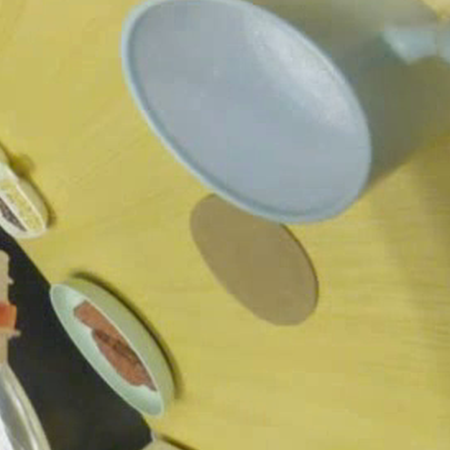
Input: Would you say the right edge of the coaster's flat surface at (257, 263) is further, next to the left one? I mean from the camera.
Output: no
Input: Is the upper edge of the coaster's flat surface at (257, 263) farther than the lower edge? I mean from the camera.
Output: no
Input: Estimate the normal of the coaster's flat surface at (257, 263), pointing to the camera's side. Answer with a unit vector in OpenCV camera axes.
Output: x=-0.64, y=0.49, z=-0.59
